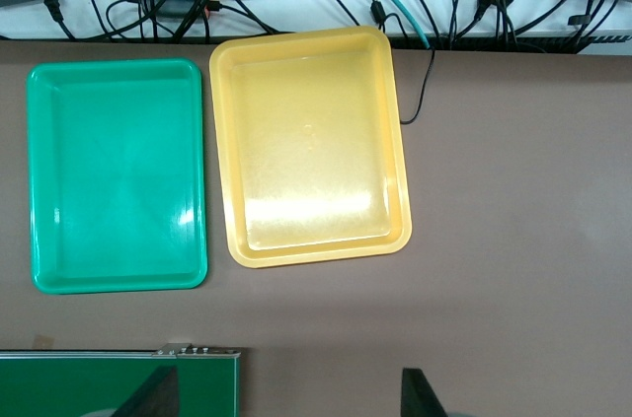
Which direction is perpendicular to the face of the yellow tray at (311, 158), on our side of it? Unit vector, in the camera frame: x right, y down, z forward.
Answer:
x=0.00, y=-0.09, z=-1.00
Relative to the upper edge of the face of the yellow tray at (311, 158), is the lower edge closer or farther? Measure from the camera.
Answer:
Closer
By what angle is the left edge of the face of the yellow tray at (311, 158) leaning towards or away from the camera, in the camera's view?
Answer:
0°
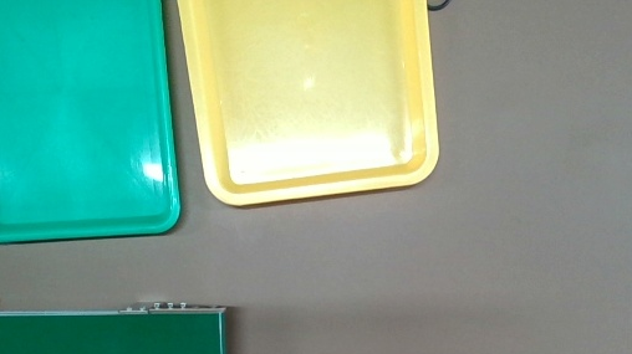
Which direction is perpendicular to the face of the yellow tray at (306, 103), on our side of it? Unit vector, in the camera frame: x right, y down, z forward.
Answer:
x=-0.01, y=-0.08, z=-1.00
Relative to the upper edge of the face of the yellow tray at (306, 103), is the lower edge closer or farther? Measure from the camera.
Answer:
Closer
